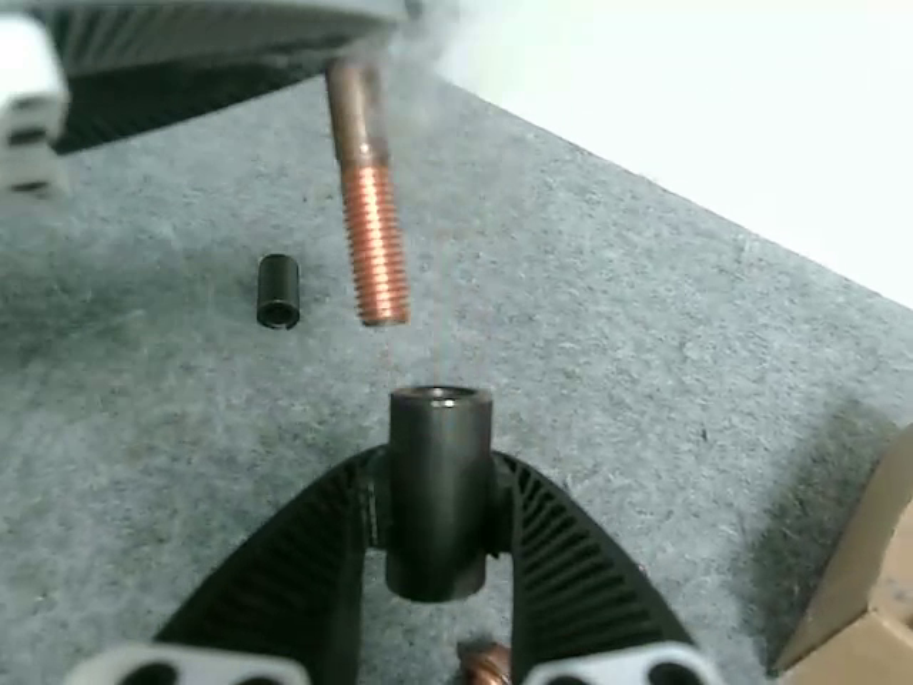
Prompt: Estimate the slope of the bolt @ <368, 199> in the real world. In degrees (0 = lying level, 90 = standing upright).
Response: 41 deg.

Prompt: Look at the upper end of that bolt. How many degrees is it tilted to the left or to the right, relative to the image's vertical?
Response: 7 deg left.

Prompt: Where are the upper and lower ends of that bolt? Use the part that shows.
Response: <350, 59> and <384, 325>

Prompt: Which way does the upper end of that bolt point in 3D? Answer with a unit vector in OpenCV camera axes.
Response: (-0.13, -0.99, 0.05)

